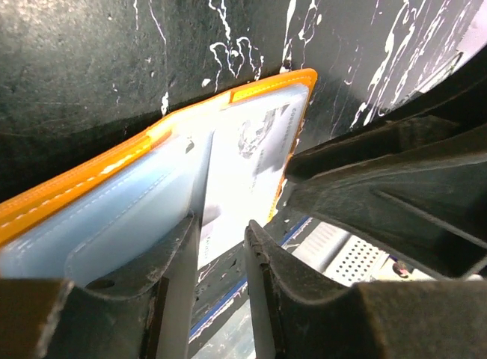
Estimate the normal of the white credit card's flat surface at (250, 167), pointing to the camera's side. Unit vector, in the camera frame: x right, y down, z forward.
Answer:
[0.73, 0.52, -0.44]
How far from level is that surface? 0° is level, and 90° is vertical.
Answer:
2 degrees
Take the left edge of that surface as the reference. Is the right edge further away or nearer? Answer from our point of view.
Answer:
further away
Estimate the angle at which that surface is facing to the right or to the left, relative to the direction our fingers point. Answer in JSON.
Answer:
{"direction": "right", "degrees": 45}
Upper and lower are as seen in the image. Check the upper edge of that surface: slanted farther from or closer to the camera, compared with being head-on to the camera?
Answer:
closer
